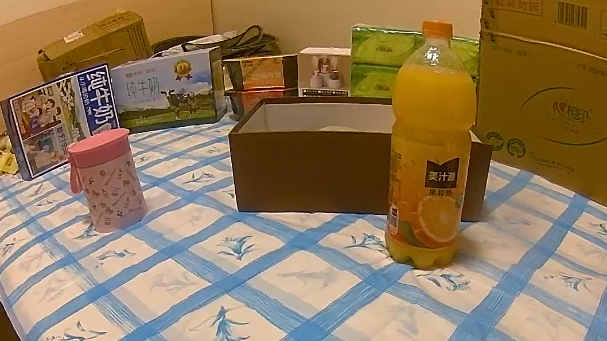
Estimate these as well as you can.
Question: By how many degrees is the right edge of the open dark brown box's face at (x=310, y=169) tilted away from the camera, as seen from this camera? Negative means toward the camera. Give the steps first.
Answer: Normal (right, down, forward): (-0.11, 0.38, -0.92)
Result: -6

